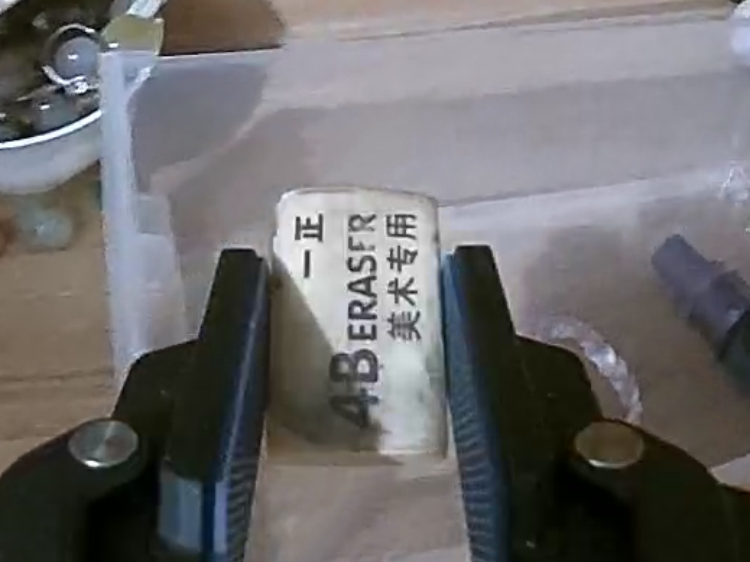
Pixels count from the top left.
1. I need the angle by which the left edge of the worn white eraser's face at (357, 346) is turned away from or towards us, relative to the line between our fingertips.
7° away.
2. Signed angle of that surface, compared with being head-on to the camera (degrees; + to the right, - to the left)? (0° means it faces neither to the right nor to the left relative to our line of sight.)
-6
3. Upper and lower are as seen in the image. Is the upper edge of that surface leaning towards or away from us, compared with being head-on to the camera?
Away.
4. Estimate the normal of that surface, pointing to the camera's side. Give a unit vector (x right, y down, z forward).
[-0.09, -0.24, -0.97]
